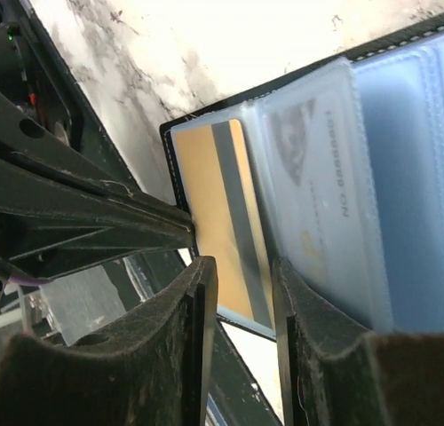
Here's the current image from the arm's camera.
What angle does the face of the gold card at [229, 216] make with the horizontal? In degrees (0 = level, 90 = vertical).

3 degrees

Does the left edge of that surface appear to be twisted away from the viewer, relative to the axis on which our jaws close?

Yes

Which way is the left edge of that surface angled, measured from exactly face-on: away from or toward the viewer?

Away

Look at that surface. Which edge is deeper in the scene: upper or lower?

Lower

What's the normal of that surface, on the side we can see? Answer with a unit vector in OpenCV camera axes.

x=-0.81, y=0.30, z=-0.50

